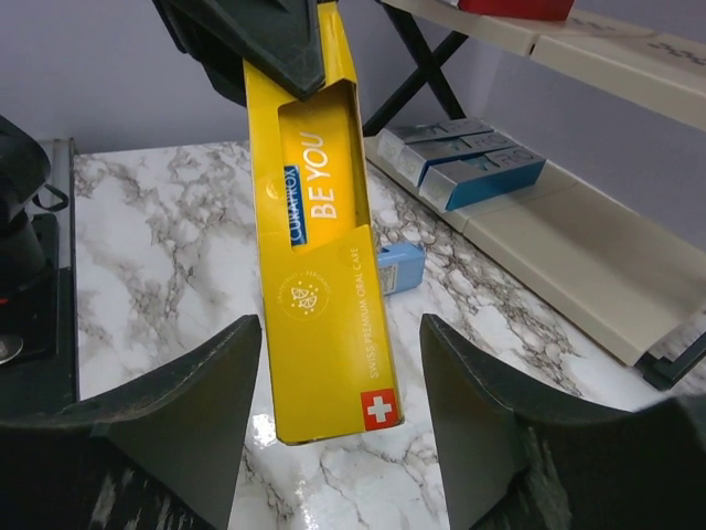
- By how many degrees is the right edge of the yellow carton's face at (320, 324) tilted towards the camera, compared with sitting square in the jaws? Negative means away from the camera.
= 7
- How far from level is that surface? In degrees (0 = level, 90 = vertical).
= 35°
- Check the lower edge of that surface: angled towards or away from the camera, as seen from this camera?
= towards
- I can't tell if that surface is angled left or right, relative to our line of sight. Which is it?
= left
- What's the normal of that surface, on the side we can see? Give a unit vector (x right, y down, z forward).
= (-0.13, -0.31, -0.94)
